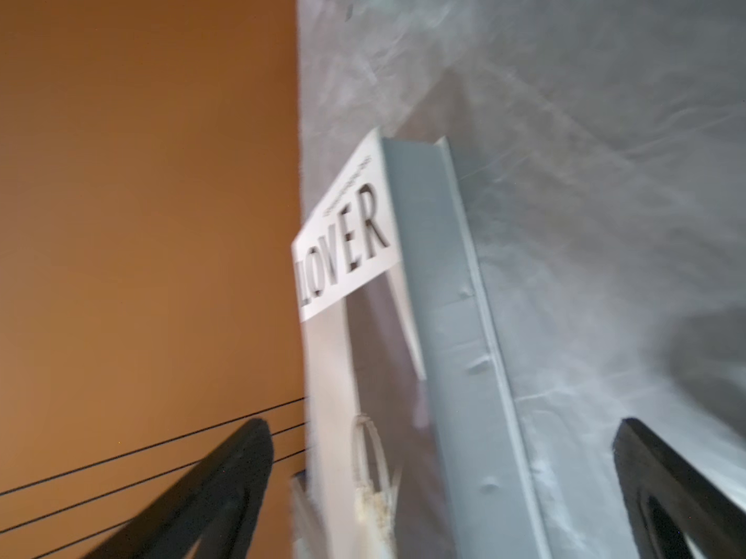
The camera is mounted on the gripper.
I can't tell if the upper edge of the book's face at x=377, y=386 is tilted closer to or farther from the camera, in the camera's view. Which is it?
Closer

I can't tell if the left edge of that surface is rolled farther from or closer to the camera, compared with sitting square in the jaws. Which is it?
Farther

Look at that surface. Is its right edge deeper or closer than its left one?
Closer

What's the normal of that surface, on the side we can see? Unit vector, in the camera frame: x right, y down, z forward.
[-0.89, 0.11, -0.44]

